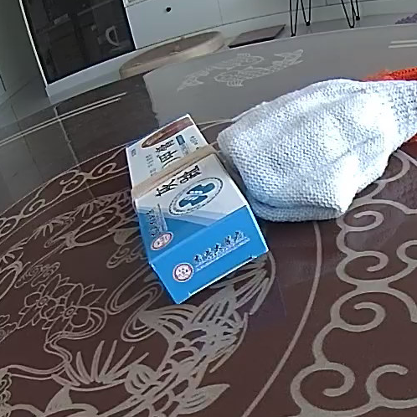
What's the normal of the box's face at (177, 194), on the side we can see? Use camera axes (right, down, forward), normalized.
(-0.41, -0.79, -0.45)
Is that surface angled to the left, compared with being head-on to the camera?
Yes.
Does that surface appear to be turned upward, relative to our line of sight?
Yes.
